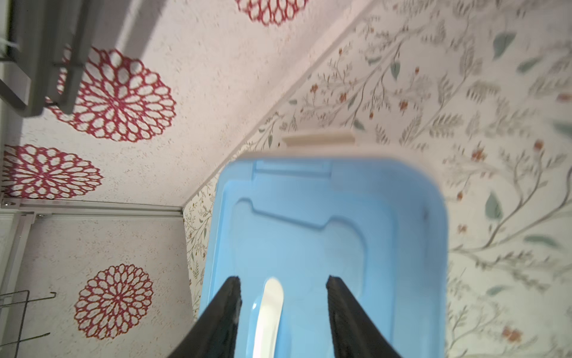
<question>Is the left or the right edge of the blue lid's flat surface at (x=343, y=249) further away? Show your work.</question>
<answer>Normal (right, down, forward): [-0.62, -0.15, -0.77]
Result: The left edge.</answer>
